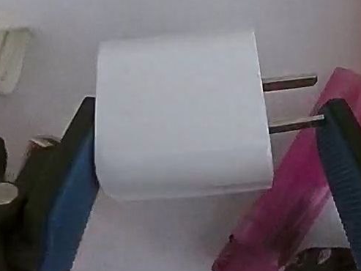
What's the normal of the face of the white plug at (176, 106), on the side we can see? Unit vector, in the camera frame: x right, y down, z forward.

x=-0.16, y=-0.18, z=-0.97

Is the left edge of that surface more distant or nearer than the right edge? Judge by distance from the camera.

More distant

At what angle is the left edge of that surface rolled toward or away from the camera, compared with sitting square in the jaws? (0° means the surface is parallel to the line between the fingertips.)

6° away

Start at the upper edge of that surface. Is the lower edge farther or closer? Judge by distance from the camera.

Closer

